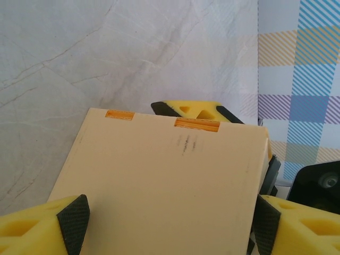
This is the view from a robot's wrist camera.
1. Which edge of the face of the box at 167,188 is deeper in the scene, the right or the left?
Left.
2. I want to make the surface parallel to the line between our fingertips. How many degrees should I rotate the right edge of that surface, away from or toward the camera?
Turn it 19 degrees away from the camera.
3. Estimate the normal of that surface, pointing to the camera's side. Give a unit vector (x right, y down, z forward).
(-0.31, -0.33, -0.89)
